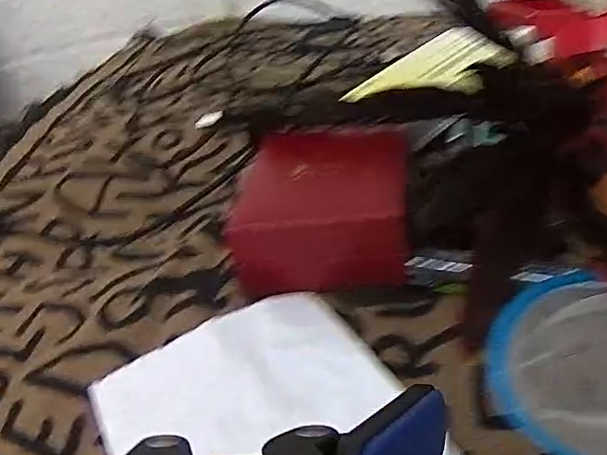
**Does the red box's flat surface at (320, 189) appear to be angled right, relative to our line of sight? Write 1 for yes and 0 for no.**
0

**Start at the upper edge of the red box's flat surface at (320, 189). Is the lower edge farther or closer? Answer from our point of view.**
Closer

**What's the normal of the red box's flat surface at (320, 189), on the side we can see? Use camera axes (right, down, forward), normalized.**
x=-0.23, y=-0.79, z=-0.56

